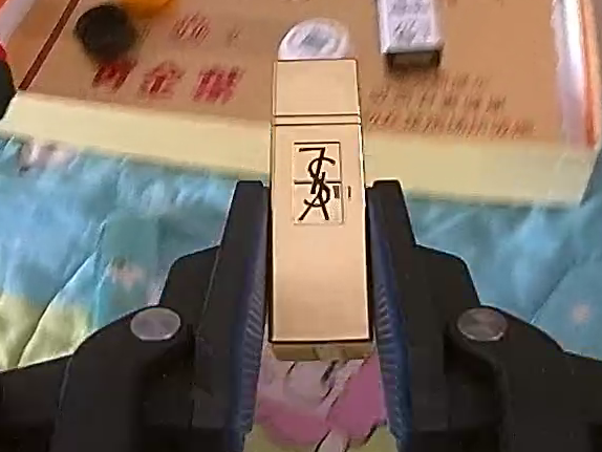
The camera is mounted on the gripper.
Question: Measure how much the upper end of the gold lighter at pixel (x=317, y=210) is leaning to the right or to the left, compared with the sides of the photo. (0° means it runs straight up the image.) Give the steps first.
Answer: Ends: upper (x=314, y=59); lower (x=321, y=360)
Result: To the left by 1 deg

